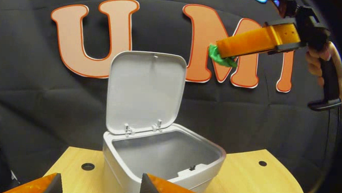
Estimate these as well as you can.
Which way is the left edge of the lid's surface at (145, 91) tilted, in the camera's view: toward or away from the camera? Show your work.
Normal (right, down, forward): [0.60, 0.35, -0.72]
Result: Toward the camera.
